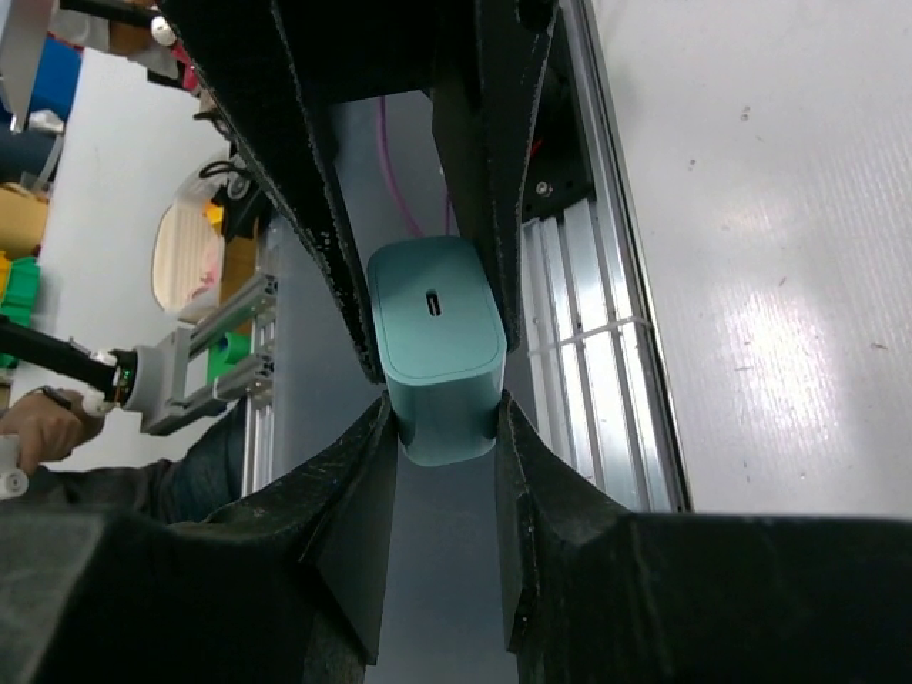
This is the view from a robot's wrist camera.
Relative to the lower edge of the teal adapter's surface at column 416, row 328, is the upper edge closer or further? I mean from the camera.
further
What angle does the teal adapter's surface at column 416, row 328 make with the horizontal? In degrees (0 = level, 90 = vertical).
46 degrees
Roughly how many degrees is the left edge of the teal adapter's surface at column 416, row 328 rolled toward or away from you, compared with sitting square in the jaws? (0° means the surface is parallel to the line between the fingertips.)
away from me by 1 degree
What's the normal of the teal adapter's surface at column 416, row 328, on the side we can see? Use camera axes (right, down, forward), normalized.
x=-0.04, y=-0.58, z=-0.81
